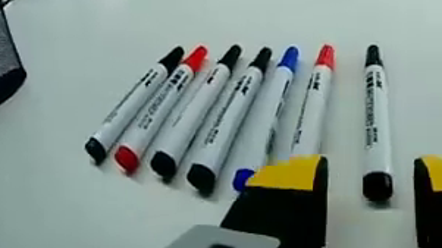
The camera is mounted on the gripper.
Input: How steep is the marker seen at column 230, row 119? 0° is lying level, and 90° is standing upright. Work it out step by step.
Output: Ends: lower column 195, row 189; upper column 268, row 48
Axis, upper to lower (right, down, forward): x=-0.39, y=0.68, z=-0.62
Up: x=-0.26, y=-0.73, z=-0.63
Result: 0 degrees
